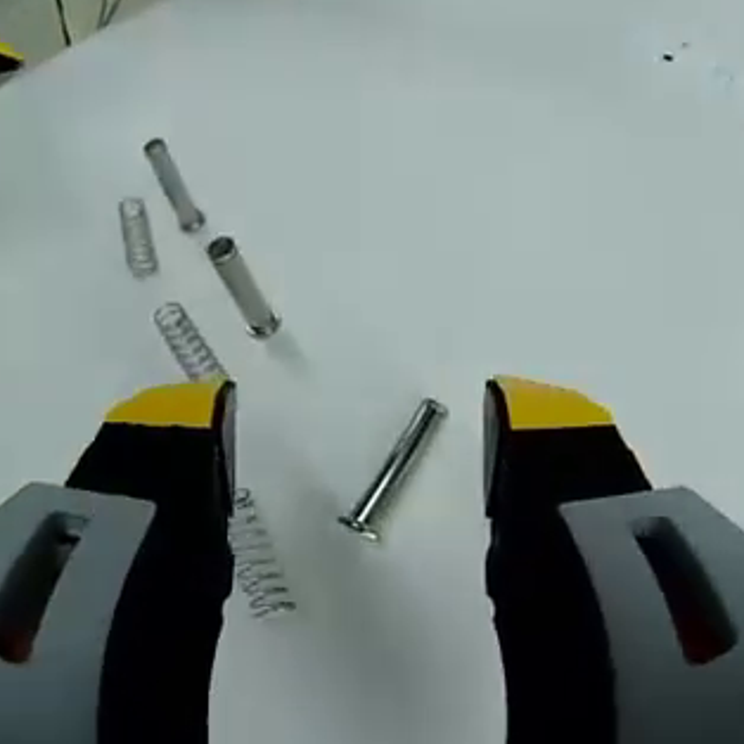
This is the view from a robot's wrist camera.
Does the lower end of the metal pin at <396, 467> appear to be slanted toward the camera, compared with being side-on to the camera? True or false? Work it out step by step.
Ends: lower <354, 531>; upper <435, 400>
Axis, upper to lower (right, down, forward): (-0.50, 0.81, -0.31)
Result: True

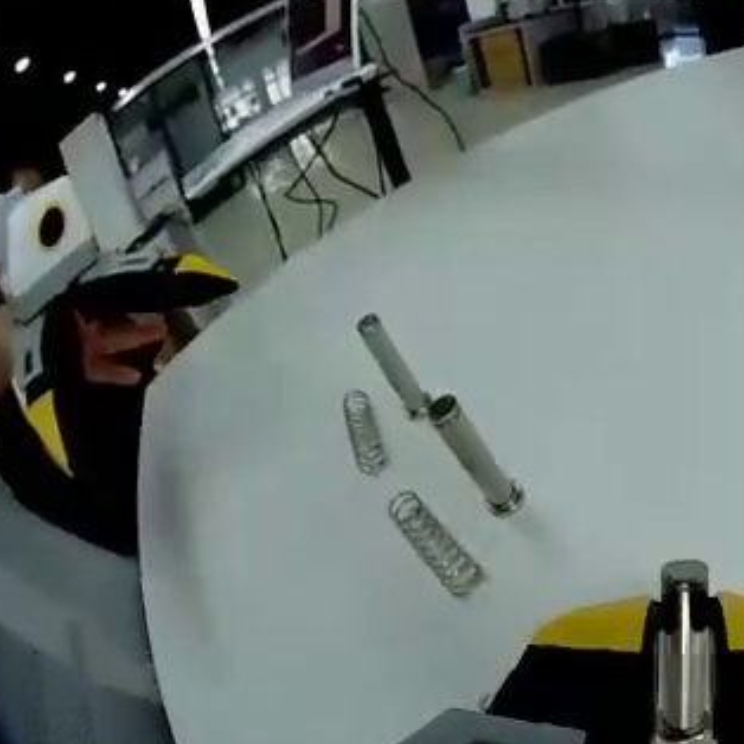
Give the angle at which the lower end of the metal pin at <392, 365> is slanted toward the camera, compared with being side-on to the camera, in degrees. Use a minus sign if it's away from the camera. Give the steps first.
Ends: lower <425, 412>; upper <362, 317>
Axis, upper to lower (right, down, forward): (0.51, 0.68, 0.53)
Result: -33

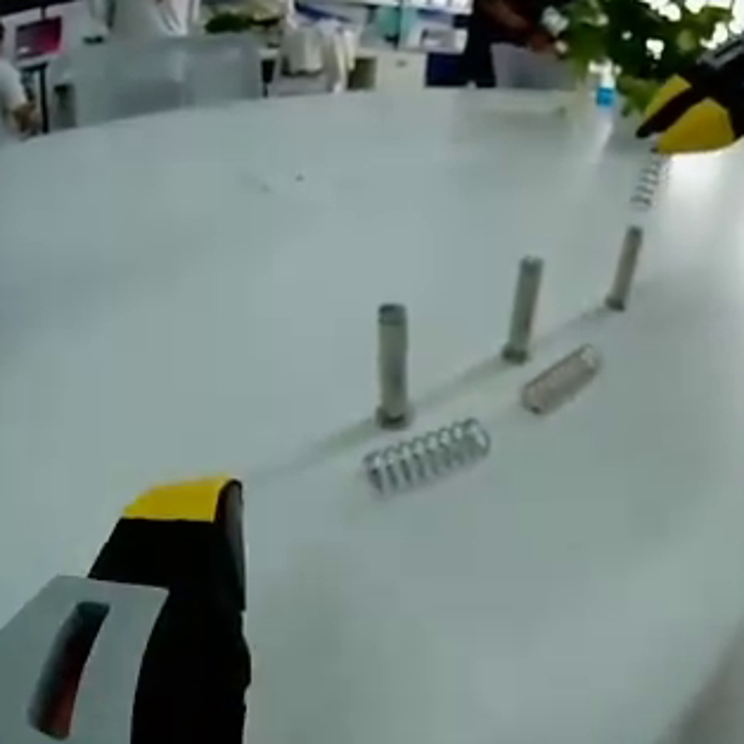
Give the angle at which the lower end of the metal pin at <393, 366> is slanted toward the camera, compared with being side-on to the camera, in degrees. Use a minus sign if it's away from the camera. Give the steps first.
Ends: lower <394, 427>; upper <394, 304>
Axis, upper to lower (right, down, forward): (0.01, 0.78, 0.63)
Result: -39

